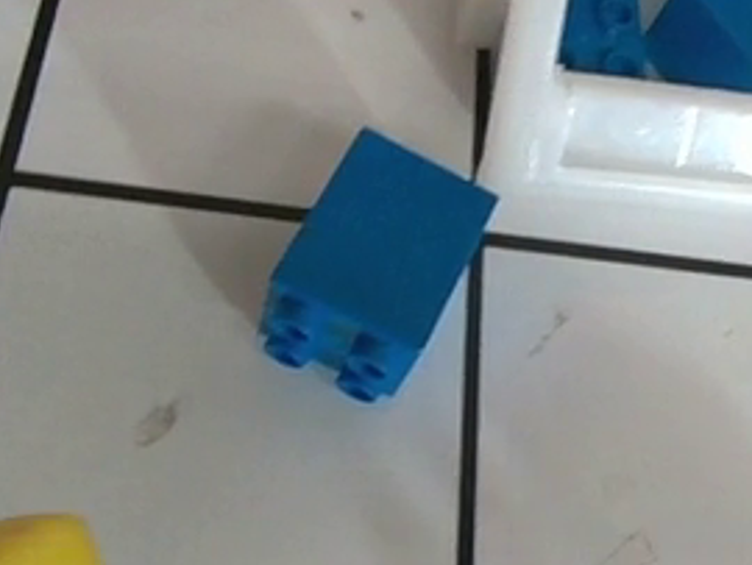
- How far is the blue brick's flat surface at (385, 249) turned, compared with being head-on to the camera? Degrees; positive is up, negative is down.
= 24
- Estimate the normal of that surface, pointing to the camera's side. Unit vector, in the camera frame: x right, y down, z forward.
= x=0.15, y=-0.38, z=-0.91
